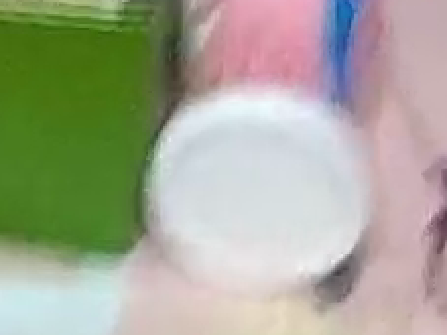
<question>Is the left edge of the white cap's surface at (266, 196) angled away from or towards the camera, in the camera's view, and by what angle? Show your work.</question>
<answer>Normal (right, down, forward): [-0.08, 0.59, -0.80]
Result: away by 4 deg</answer>
